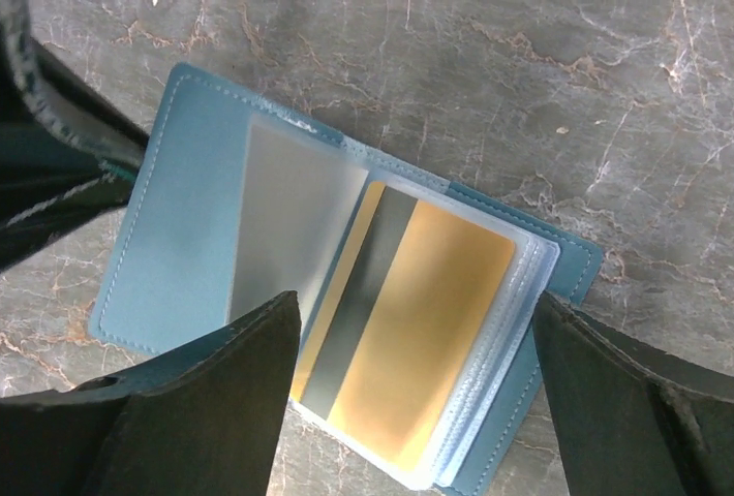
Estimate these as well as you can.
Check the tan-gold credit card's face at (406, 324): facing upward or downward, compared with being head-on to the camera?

down

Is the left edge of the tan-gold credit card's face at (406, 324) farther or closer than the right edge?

farther

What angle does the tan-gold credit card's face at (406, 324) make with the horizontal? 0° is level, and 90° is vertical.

4 degrees

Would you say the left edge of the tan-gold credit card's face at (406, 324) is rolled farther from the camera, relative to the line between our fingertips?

yep

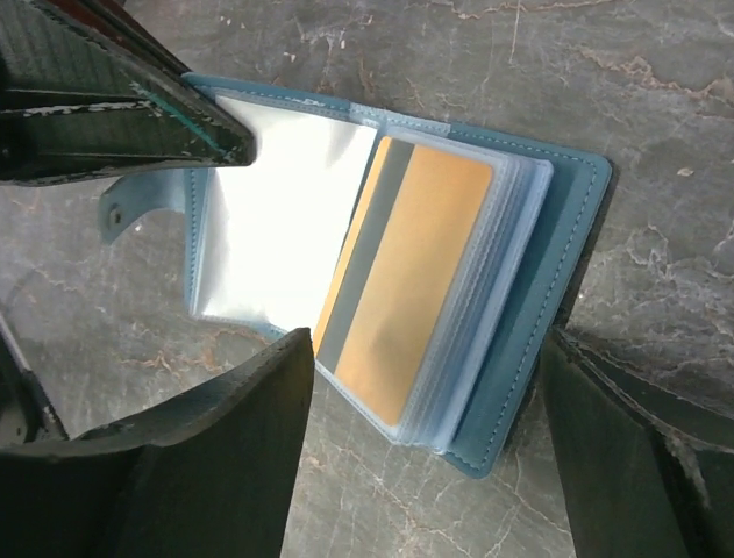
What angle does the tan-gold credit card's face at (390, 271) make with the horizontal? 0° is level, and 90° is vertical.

8 degrees

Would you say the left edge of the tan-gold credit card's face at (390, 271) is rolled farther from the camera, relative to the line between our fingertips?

yep

